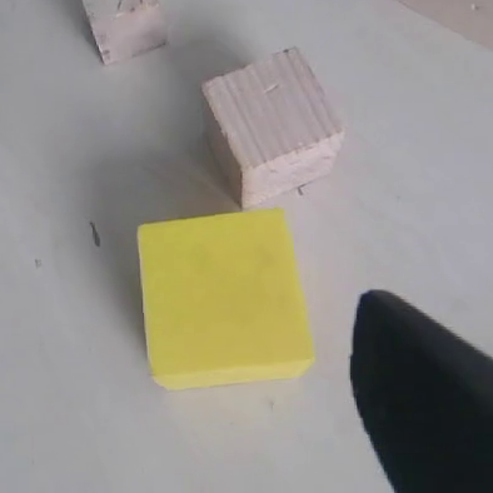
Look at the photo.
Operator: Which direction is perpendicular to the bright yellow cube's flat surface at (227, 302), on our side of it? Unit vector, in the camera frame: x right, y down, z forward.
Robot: [0.01, -0.29, -0.96]
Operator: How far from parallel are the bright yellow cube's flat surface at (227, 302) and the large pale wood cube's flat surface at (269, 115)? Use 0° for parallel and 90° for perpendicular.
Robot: 1°.
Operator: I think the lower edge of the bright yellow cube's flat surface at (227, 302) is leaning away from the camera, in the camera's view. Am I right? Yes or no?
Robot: No.
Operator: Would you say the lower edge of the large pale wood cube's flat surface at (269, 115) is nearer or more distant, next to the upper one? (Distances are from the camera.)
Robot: Nearer.
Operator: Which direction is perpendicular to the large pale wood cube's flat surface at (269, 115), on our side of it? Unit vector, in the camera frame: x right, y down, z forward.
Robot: [-0.01, -0.29, -0.96]
